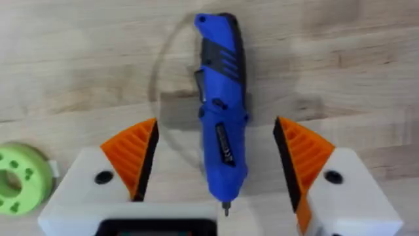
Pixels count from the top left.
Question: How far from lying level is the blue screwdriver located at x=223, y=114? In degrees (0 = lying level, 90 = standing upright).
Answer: 4°

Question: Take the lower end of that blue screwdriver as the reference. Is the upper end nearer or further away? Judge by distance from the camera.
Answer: nearer

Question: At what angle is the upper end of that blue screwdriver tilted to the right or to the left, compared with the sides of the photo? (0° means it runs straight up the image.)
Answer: left by 1°

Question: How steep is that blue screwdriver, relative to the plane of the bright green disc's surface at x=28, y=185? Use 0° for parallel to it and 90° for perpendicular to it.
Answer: 5°

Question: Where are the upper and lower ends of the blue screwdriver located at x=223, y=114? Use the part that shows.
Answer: x=221, y=12 and x=224, y=216

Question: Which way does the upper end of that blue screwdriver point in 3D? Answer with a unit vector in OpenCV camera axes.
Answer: x=-0.02, y=-0.99, z=-0.14

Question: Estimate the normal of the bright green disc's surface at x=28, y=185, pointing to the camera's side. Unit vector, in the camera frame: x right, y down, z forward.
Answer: x=-0.02, y=0.23, z=-0.97

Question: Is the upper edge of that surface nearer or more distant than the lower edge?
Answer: nearer

